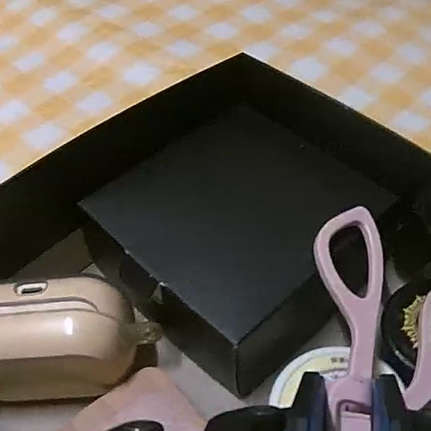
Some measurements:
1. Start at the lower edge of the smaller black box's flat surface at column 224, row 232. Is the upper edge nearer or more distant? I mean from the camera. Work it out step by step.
Normal (right, down, forward): [-0.05, -0.67, -0.74]
Result: More distant.
